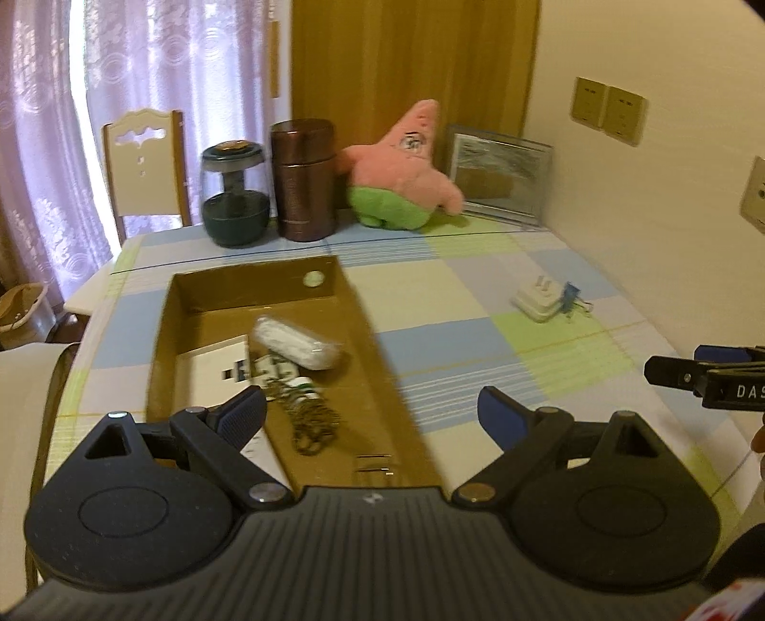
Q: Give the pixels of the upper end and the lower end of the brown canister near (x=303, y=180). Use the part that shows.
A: (x=302, y=119) and (x=305, y=241)
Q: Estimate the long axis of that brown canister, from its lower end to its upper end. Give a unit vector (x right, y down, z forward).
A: (0.06, -0.82, -0.58)
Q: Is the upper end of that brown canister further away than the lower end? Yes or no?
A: No
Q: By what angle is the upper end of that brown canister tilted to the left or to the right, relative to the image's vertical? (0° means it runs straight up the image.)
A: Left by 2 degrees
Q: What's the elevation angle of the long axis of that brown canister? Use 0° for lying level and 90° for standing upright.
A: 84 degrees
